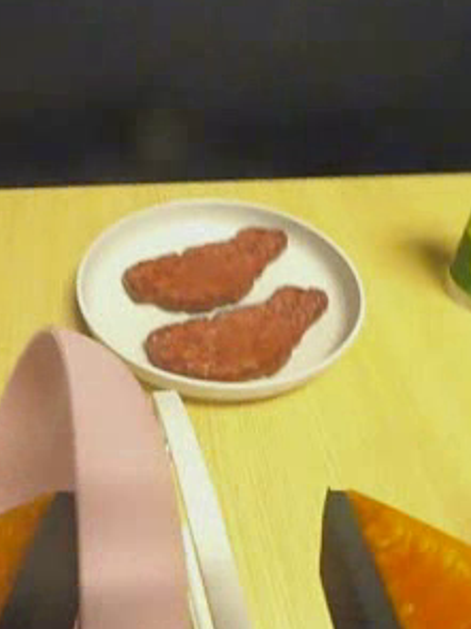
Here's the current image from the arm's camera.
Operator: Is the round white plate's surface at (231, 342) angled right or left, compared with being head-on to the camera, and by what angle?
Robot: 2° right
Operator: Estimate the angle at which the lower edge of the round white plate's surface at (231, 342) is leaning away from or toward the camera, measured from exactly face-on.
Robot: 40° toward the camera
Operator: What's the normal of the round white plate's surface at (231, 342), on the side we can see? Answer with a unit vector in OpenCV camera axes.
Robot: (0.03, -0.68, -0.73)
